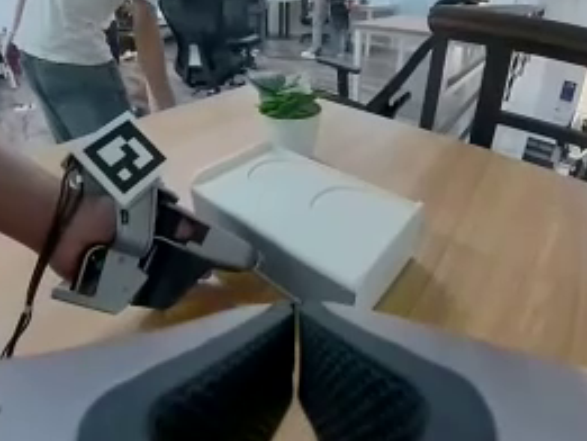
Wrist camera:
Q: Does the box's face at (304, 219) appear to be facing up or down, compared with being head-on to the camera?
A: up
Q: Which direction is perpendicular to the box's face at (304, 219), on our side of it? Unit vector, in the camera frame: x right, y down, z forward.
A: x=-0.03, y=-0.75, z=-0.66
